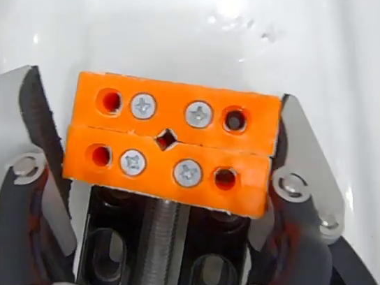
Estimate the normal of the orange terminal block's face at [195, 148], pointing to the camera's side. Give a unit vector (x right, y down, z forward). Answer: [-0.08, 0.04, -1.00]
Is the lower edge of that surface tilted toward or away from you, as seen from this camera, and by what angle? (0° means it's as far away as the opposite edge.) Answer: 4 deg away from me
